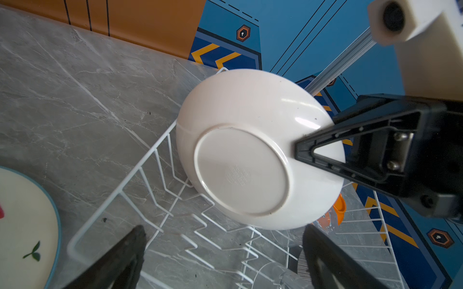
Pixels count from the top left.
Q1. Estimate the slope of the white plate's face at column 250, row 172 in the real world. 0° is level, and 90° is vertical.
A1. 77 deg

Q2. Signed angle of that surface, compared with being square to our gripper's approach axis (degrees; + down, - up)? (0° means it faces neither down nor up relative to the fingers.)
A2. 1

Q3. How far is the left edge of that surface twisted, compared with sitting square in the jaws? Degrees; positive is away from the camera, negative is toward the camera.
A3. 21

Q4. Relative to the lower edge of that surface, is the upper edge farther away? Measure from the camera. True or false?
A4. false

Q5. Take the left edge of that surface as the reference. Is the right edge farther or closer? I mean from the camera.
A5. closer

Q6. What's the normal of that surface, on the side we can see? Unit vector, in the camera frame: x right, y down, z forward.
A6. x=-0.32, y=0.45, z=-0.83

